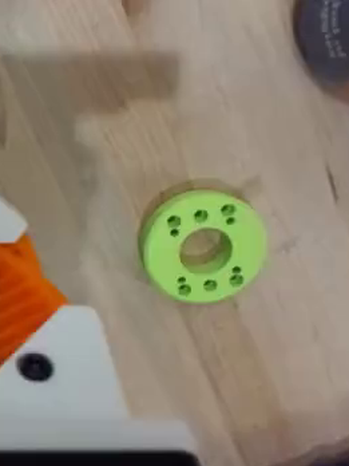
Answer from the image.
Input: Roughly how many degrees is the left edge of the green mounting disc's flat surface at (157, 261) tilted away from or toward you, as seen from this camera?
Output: Toward me by 15°
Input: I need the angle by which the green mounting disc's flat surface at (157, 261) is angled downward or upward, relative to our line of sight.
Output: Downward by 22°
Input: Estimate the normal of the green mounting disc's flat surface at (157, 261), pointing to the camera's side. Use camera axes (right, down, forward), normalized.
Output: (0.27, 0.32, -0.91)
